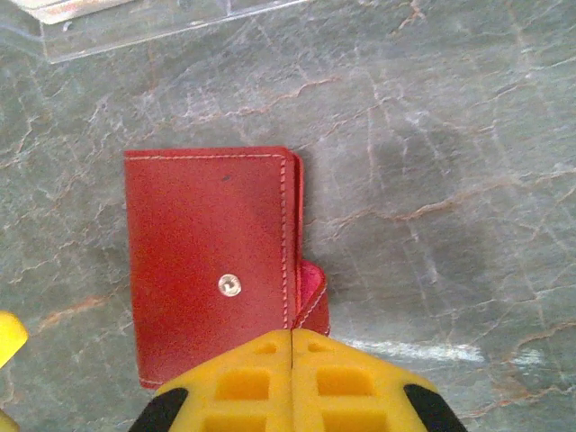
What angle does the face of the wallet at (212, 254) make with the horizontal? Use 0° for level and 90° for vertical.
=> 1 deg.
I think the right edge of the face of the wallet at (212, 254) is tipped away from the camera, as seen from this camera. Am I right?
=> No.
